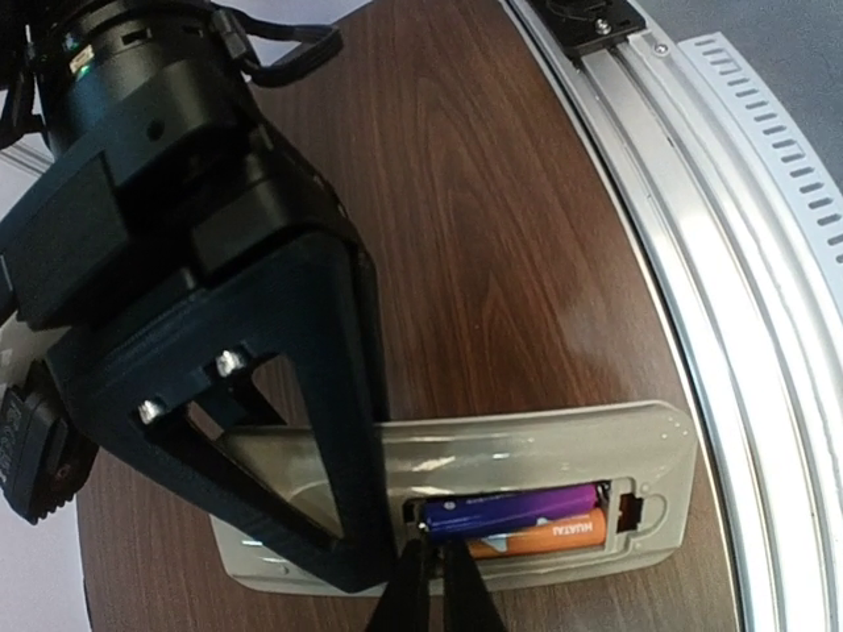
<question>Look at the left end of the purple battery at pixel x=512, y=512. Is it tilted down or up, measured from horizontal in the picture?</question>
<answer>down</answer>
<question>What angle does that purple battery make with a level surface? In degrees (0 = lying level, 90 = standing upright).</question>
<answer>26 deg</answer>
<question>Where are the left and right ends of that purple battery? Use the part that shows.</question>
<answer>x=425, y=523 and x=598, y=496</answer>
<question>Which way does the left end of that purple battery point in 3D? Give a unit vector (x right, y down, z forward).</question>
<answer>[-1.00, 0.09, -0.02]</answer>
